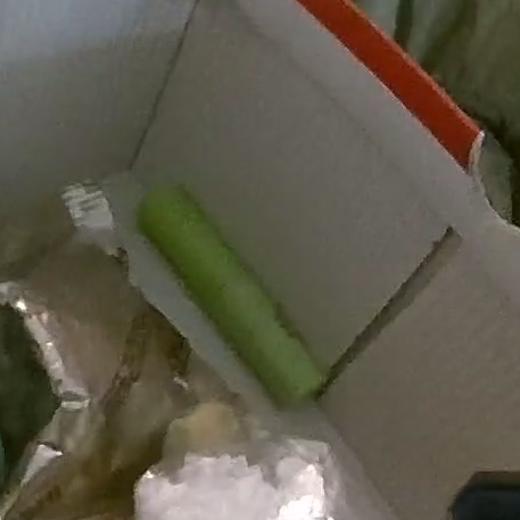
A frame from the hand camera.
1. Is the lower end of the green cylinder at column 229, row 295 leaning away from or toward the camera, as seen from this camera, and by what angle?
16° toward
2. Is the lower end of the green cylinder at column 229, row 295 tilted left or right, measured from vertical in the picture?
right
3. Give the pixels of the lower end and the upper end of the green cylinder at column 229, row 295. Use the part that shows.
column 305, row 406 and column 148, row 187
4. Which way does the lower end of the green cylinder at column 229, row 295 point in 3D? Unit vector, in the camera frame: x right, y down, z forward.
x=0.58, y=0.76, z=-0.28
